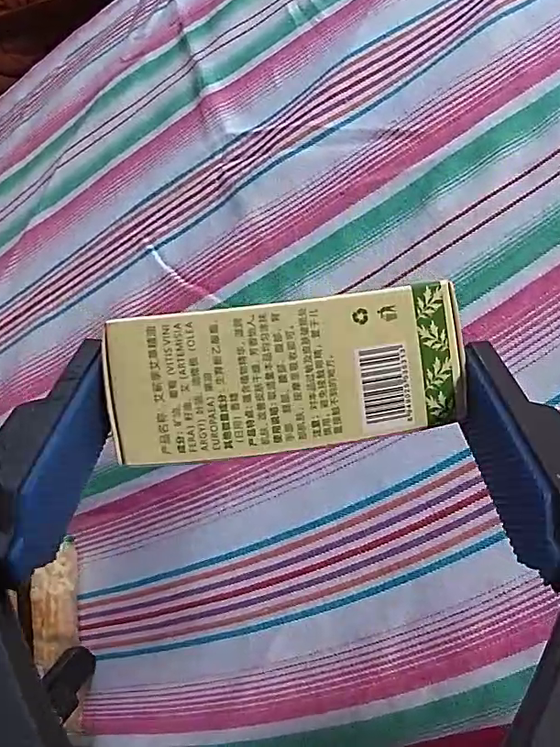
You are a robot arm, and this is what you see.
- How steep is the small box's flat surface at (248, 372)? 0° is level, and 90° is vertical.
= 33 deg
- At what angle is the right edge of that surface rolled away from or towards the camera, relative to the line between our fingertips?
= 3 deg away from the camera
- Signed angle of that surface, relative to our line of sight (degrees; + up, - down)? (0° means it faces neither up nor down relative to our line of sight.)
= -1
